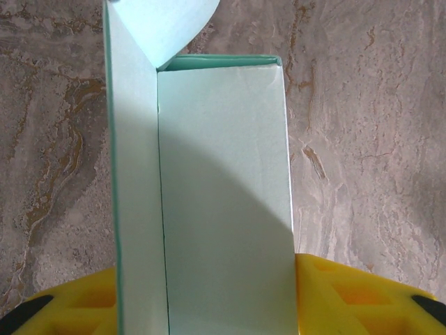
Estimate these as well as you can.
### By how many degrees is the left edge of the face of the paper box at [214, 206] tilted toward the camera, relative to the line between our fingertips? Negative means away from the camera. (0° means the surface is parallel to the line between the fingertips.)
0

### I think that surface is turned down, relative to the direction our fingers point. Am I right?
No.

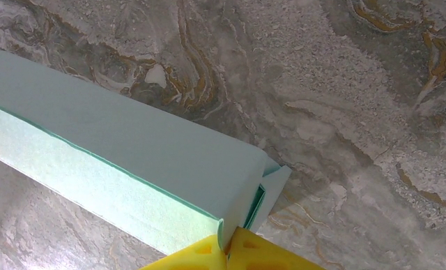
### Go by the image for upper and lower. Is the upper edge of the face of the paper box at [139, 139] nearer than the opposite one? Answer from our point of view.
No.

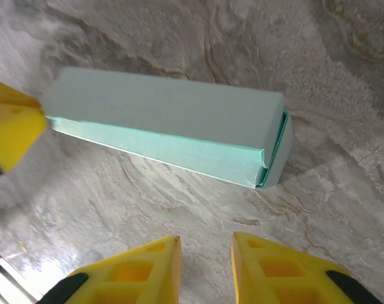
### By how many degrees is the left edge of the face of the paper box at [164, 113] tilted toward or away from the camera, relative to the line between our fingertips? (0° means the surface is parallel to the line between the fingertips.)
13 deg away from the camera.

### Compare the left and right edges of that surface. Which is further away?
The left edge.

